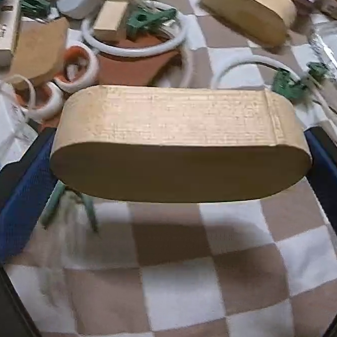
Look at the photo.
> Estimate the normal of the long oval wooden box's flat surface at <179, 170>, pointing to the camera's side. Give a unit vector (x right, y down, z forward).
[-0.01, 0.88, -0.47]
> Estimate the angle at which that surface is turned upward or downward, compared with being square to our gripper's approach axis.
down by 24 deg
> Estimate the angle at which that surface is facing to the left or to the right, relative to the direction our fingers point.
0 deg
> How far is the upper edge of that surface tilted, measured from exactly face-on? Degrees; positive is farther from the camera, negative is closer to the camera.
-62
